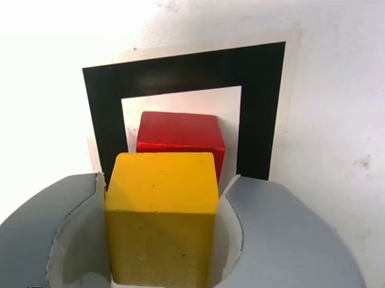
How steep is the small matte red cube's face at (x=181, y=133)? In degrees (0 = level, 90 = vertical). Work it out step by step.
Normal (right, down, forward): [0.12, -0.90, -0.41]
Up: [0.05, 0.44, -0.90]
Result: 89 deg
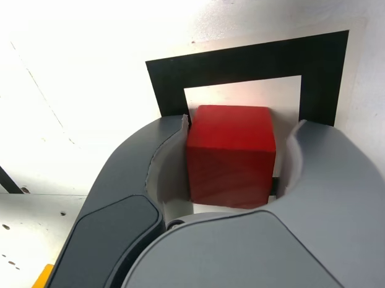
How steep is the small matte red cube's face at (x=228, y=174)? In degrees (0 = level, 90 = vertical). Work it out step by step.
Normal (right, down, forward): [-0.19, 0.49, -0.85]
Up: [-0.18, 0.60, -0.78]
Result: 7 deg
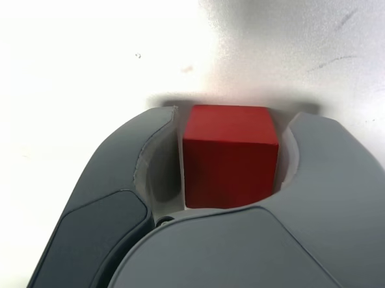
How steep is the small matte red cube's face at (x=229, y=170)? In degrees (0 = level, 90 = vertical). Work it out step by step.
Normal (right, down, forward): [-0.12, 0.42, -0.90]
Up: [-0.13, 0.50, -0.86]
Result: 5 deg
